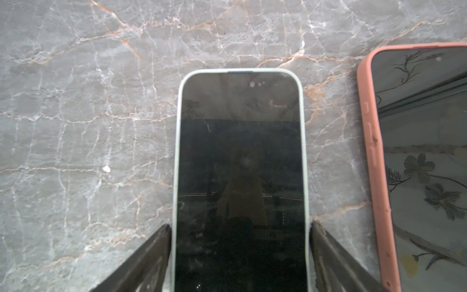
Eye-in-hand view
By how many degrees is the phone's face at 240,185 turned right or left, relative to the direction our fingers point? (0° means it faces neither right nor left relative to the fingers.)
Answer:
2° left
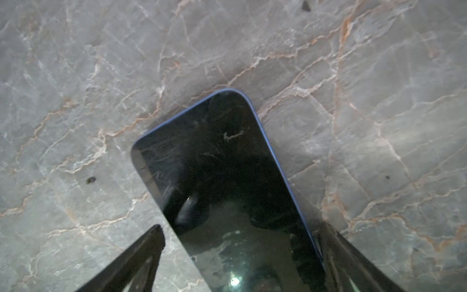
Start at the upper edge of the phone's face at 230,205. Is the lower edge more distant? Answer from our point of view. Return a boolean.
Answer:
true
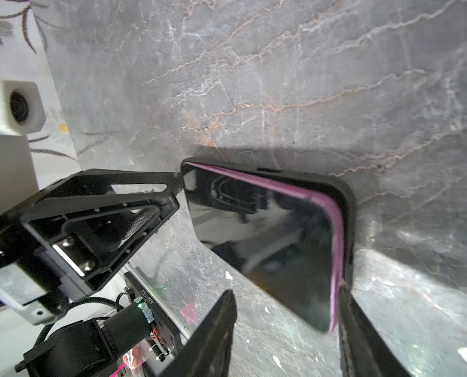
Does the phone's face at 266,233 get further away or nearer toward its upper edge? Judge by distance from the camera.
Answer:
nearer
